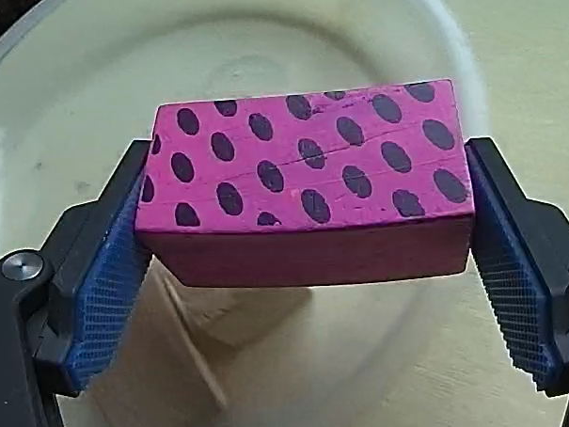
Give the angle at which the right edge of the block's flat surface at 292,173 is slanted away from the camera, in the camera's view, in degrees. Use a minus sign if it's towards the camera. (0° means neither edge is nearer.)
-9
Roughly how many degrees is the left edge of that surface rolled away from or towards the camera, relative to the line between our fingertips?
6 degrees away from the camera.
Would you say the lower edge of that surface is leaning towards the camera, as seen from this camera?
Yep.
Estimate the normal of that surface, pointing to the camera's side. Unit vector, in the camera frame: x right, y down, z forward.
x=-0.15, y=-0.34, z=-0.93
